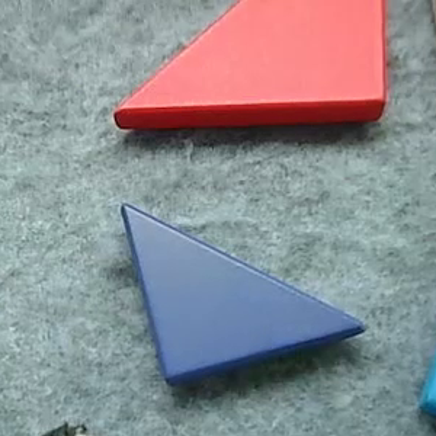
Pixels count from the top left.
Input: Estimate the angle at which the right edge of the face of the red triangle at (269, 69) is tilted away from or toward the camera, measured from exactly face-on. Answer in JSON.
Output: {"direction": "none", "degrees": 0}
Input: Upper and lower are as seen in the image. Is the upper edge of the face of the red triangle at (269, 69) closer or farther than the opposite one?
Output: Farther
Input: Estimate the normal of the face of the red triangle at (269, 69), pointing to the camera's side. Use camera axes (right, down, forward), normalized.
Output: (-0.05, -0.44, -0.90)
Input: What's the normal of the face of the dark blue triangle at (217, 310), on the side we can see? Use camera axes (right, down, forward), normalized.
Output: (-0.03, -0.41, -0.91)
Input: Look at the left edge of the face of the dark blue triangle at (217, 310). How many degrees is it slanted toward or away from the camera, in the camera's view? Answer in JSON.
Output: {"direction": "away", "degrees": 2}
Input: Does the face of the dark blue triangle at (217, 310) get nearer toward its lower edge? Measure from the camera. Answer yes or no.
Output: Yes
